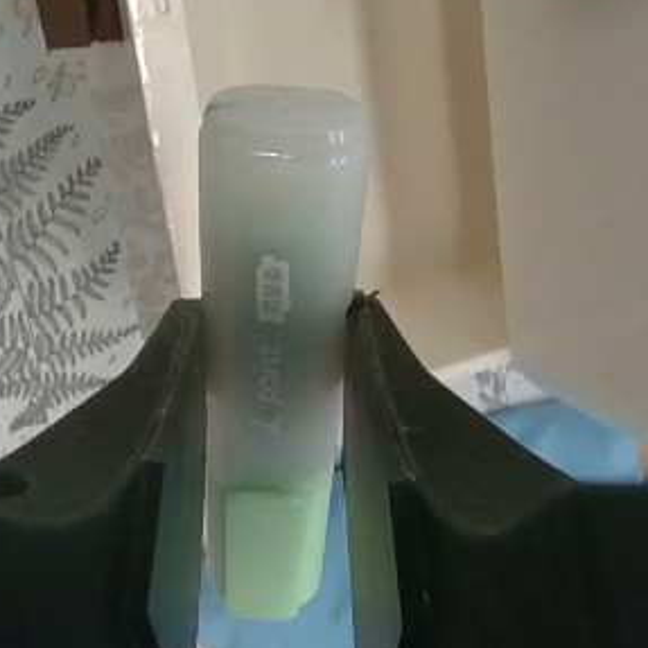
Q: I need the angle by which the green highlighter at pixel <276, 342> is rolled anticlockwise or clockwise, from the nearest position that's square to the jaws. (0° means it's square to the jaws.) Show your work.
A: Ends: upper <289, 88>; lower <262, 619>
Axis, lower to upper (right, down, forward): x=0.07, y=-0.86, z=-0.51
Fingers: x=-0.02, y=-0.85, z=0.53
Result: 3° clockwise
